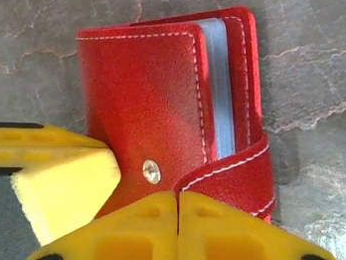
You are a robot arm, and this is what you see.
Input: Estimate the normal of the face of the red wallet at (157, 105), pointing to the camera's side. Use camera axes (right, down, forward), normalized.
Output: x=-0.66, y=0.24, z=-0.71
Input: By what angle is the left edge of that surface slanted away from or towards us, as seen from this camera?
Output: 45 deg away
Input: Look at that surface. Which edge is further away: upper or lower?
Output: lower
